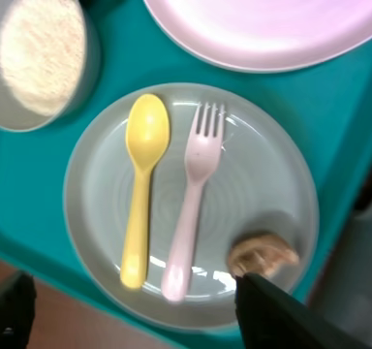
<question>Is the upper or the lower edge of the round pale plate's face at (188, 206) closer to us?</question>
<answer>Upper.</answer>
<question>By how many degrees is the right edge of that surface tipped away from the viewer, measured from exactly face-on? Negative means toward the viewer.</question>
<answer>-10</answer>
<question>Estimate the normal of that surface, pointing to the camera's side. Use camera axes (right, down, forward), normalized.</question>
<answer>x=-0.18, y=0.17, z=-0.97</answer>
